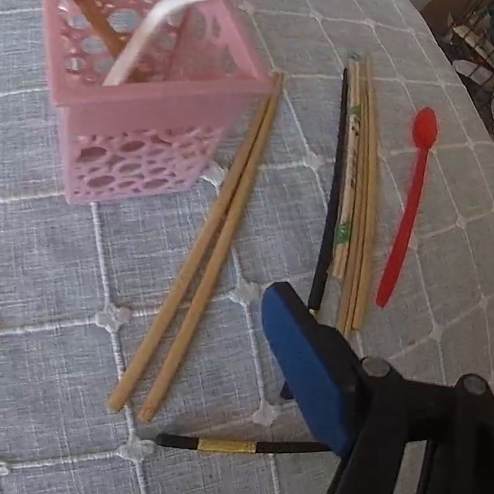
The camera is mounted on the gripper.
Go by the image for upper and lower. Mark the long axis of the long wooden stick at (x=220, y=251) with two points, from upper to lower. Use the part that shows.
(x=281, y=75) and (x=143, y=420)
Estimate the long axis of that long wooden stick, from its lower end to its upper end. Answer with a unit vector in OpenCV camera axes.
(0.31, -0.87, 0.38)
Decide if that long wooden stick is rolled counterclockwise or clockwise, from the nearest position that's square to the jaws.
Clockwise.
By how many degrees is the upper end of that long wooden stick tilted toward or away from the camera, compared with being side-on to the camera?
Away from the camera by 26°.
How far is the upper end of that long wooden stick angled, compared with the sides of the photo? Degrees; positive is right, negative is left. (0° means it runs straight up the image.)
22
